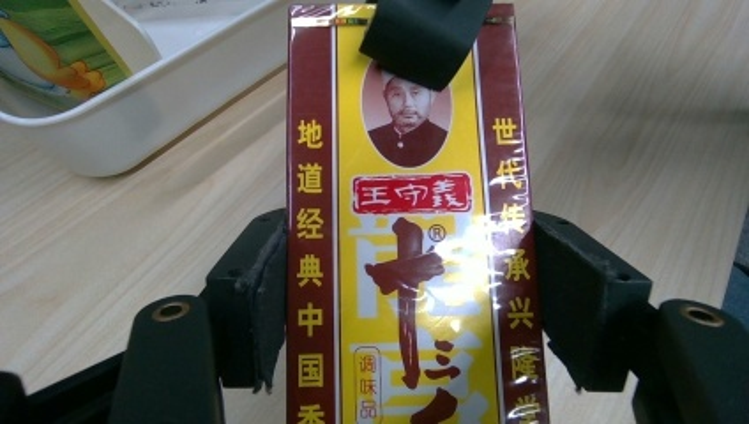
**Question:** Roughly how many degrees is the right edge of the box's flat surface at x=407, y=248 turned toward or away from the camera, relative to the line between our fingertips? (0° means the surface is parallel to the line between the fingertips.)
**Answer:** Away by 2 degrees

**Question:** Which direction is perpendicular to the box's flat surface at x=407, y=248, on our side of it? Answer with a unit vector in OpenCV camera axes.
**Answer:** x=0.04, y=-0.17, z=-0.98

